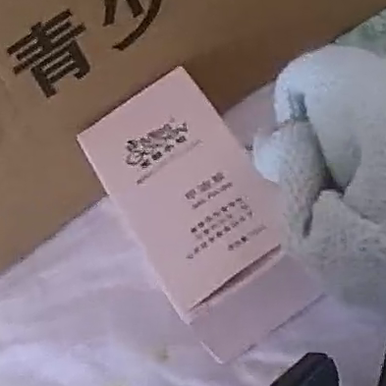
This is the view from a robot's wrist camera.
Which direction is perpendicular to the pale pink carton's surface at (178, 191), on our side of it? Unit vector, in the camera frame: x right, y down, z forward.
[-0.34, -0.60, -0.72]
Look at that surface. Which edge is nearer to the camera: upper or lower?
Lower
